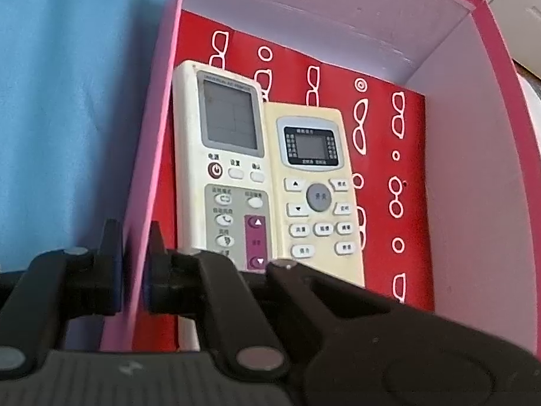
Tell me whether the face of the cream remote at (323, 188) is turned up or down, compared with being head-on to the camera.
Up
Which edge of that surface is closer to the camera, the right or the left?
Left
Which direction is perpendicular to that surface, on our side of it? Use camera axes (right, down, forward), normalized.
x=0.51, y=-0.24, z=-0.82
